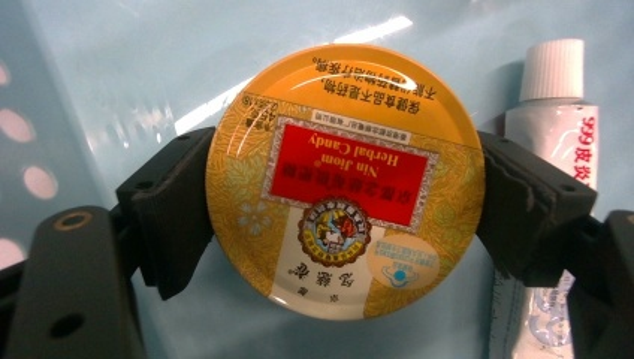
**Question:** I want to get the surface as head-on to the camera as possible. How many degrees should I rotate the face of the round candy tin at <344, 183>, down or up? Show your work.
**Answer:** Normal (right, down, forward): [-0.01, 0.12, -0.99]
Result: Turn it 8 degrees up.

